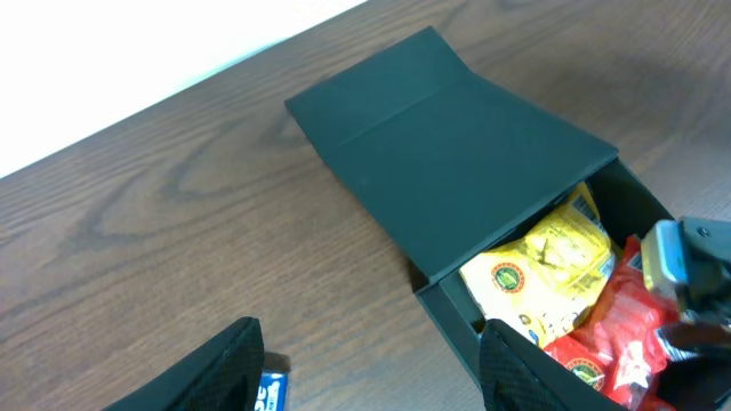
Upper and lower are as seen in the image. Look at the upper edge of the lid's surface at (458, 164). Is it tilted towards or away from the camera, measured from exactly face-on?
Away
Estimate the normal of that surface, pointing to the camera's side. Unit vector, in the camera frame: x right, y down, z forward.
[-0.20, -0.63, -0.75]
